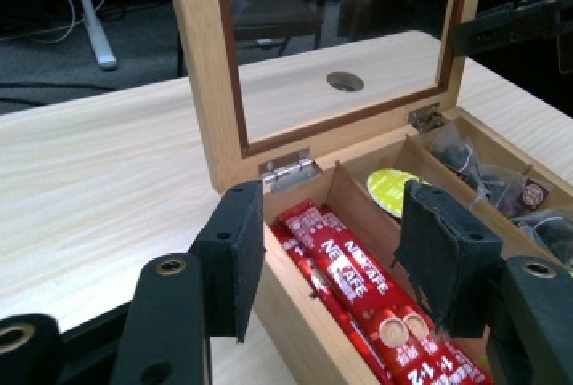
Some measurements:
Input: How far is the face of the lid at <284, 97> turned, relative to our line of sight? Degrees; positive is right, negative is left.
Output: 35
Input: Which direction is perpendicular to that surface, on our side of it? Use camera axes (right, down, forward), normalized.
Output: x=0.57, y=0.31, z=-0.76
